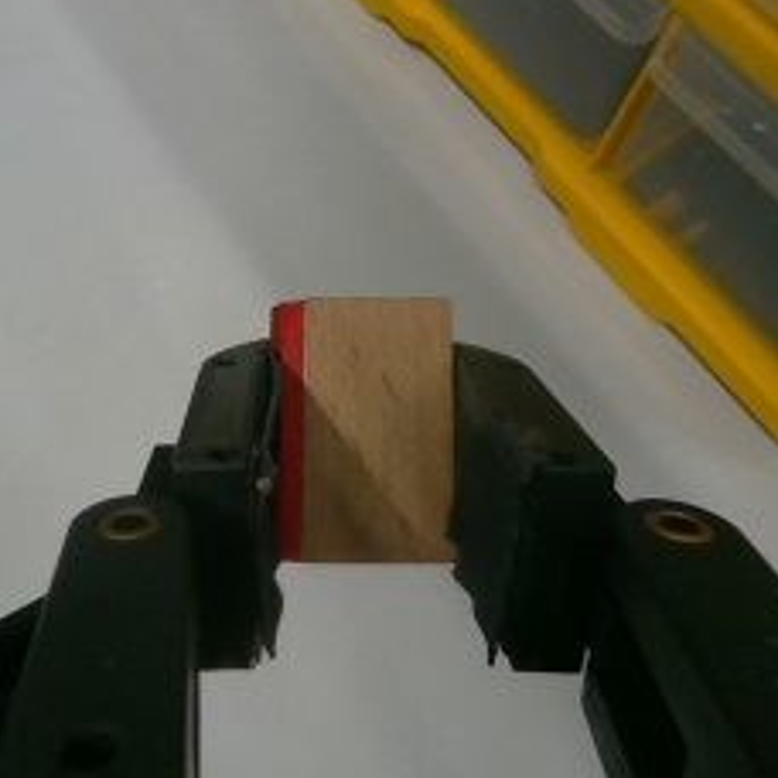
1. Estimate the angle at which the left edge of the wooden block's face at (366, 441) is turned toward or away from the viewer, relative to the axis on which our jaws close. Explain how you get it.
Normal (right, down, forward): [0.06, -0.10, -0.99]
Line between the fingertips: [0.99, 0.00, 0.15]
Result: Away by 5°.
